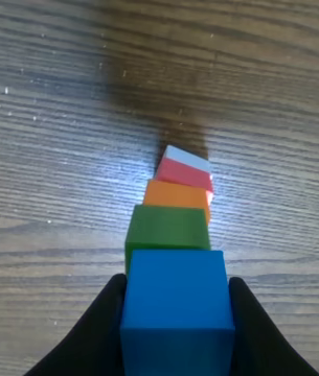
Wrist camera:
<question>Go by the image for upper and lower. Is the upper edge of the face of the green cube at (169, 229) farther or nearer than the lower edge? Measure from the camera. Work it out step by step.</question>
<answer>Normal (right, down, forward): (-0.02, -0.88, -0.48)
Result: farther</answer>
